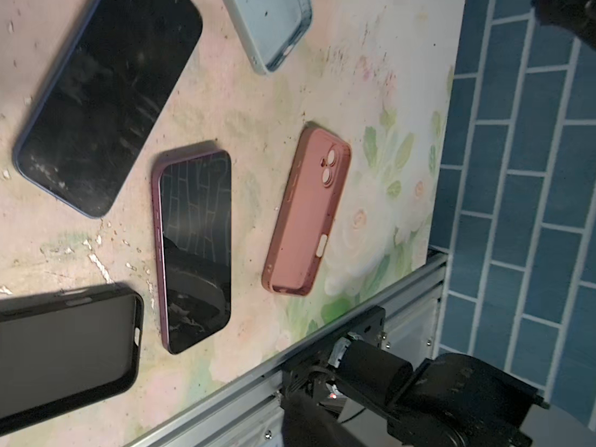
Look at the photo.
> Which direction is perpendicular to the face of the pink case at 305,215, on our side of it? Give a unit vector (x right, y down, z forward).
(0.85, 0.22, -0.48)
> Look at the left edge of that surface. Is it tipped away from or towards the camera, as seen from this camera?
Towards the camera.
